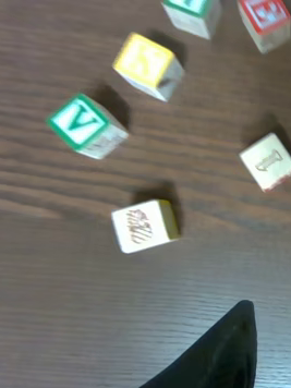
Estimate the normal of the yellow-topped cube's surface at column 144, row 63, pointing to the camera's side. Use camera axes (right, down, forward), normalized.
x=-0.34, y=-0.04, z=-0.94
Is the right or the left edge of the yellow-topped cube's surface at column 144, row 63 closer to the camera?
Right
